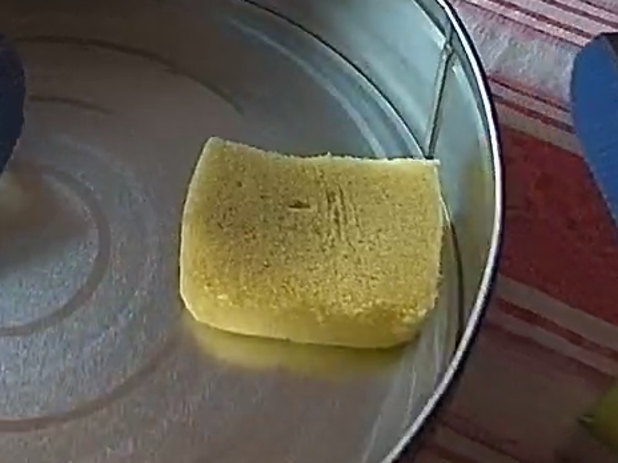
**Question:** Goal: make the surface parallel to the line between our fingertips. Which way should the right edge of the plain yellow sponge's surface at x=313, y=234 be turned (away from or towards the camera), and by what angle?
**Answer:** turn it away from the camera by 2°

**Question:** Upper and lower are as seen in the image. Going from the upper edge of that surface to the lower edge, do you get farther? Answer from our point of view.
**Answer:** no

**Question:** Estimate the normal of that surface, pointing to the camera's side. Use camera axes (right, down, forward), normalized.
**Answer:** (-0.03, -0.49, -0.87)

